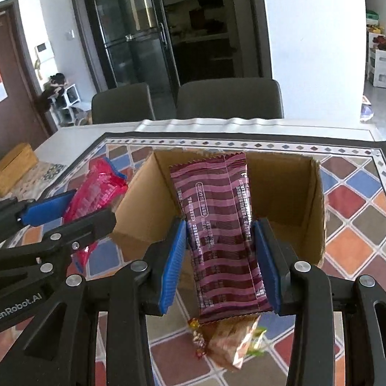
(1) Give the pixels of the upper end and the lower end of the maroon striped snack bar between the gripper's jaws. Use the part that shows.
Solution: (209, 156) and (232, 319)
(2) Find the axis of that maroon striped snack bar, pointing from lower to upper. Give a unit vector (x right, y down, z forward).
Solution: [-0.10, -0.96, 0.25]
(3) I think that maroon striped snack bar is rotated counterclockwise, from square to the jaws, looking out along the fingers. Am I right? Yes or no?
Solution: yes
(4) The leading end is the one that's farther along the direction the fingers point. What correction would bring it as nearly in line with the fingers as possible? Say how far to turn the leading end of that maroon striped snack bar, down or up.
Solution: turn it down by 54 degrees
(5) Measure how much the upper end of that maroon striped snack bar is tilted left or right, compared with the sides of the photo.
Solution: left by 8 degrees
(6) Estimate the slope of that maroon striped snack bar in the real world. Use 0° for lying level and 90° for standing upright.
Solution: 33 degrees
